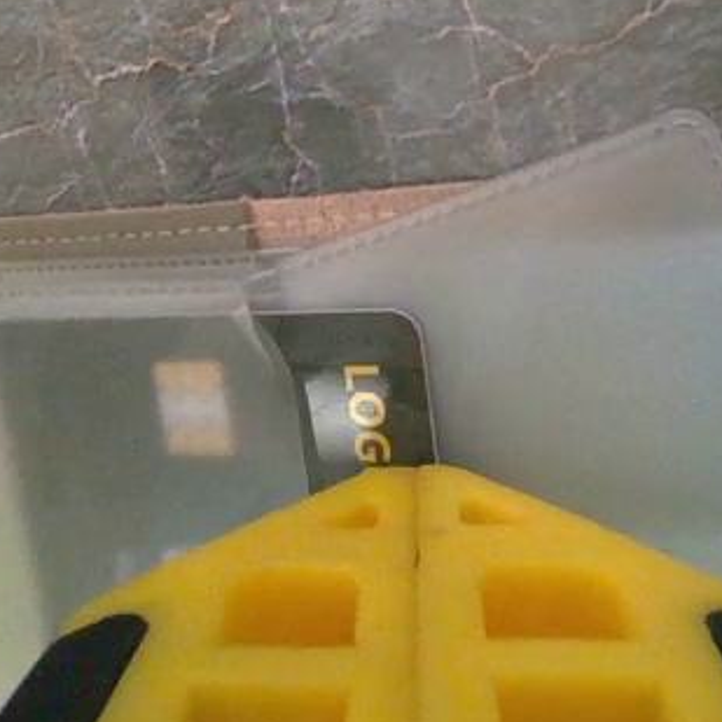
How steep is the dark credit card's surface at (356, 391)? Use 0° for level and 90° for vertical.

5 degrees

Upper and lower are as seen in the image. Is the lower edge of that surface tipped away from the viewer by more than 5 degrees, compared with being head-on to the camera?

yes

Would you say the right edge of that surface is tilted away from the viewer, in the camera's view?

no

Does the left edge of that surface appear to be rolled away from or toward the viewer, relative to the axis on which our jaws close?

away

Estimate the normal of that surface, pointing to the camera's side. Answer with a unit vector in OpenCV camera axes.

[-0.41, 0.25, -0.88]

